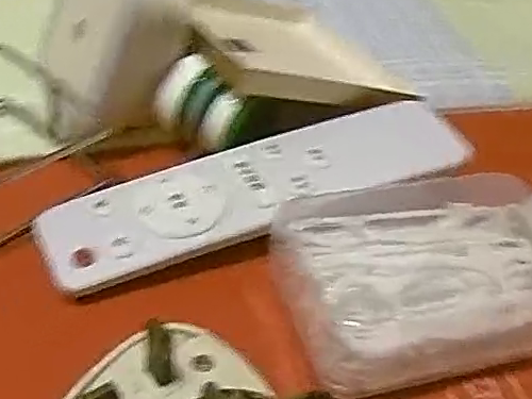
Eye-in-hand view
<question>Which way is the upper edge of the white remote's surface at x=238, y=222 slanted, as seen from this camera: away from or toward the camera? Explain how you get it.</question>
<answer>Normal (right, down, forward): (0.02, -0.72, -0.69)
Result: Away.</answer>
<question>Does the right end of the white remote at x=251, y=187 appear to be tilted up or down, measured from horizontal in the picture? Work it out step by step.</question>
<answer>Ends: right x=460, y=114; left x=45, y=268
Result: Up.</answer>
